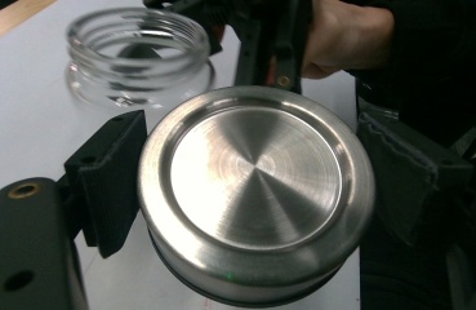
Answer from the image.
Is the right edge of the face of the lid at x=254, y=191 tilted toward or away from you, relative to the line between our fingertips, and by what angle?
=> 2° away from me
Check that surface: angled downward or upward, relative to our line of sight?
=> upward
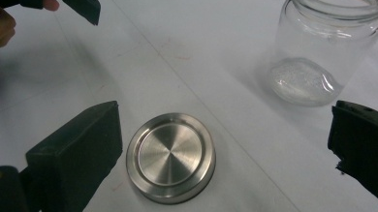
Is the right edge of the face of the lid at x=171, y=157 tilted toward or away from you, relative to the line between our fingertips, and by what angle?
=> 5° toward me
